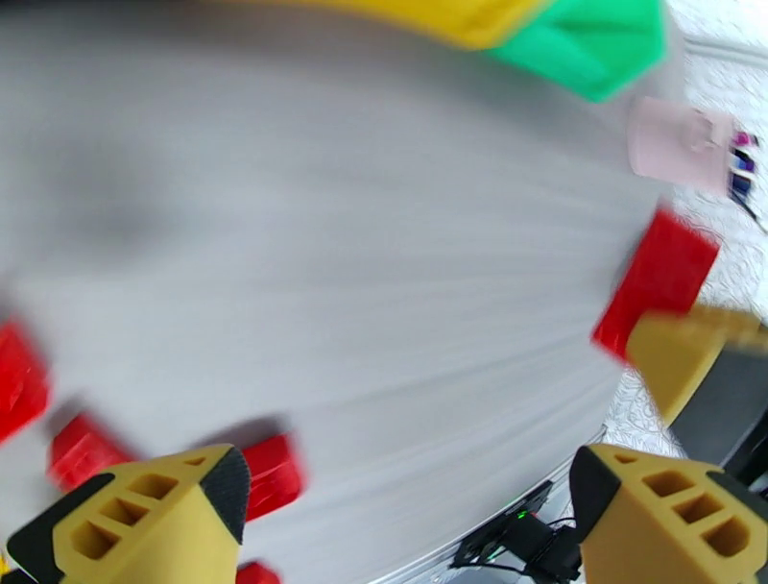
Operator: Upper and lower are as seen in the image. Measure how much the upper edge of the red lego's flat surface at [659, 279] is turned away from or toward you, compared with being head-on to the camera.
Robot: 5° toward
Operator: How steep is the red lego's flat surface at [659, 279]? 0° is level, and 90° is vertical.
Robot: 68°
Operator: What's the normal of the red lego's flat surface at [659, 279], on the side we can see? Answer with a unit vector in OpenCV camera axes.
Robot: [-0.50, 0.12, -0.86]
